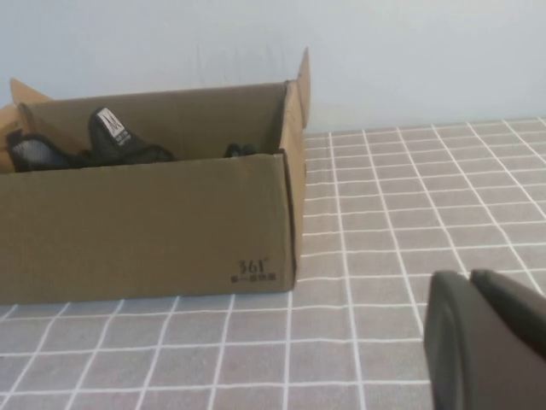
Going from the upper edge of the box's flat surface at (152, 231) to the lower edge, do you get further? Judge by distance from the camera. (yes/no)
Yes
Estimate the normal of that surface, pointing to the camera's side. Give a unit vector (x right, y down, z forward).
(-0.05, 0.49, -0.87)
